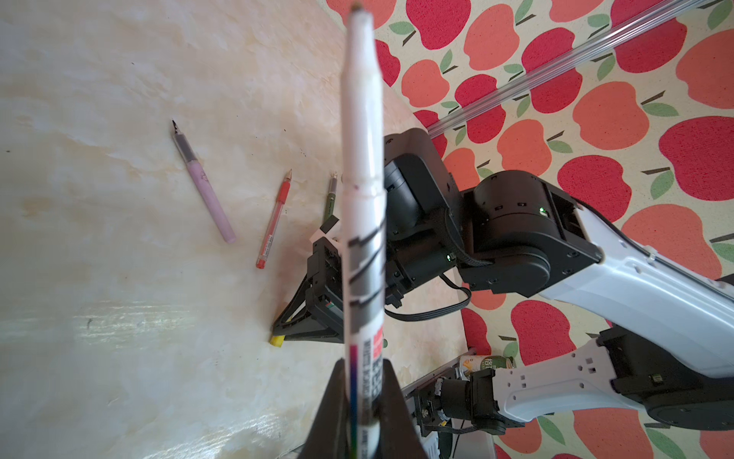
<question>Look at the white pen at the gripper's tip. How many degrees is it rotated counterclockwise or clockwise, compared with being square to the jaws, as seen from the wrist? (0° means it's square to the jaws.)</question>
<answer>2 deg counterclockwise</answer>
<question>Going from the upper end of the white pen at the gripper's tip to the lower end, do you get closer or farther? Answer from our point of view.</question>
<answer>farther</answer>
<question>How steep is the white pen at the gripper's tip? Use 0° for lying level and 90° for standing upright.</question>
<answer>21 deg</answer>
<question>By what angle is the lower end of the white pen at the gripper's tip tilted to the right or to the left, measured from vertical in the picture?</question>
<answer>2 deg to the right</answer>
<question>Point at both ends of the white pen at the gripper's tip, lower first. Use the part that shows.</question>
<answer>x=370, y=458 and x=354, y=3</answer>
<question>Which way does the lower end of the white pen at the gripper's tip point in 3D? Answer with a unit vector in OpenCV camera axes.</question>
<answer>[0.03, 0.97, 0.25]</answer>
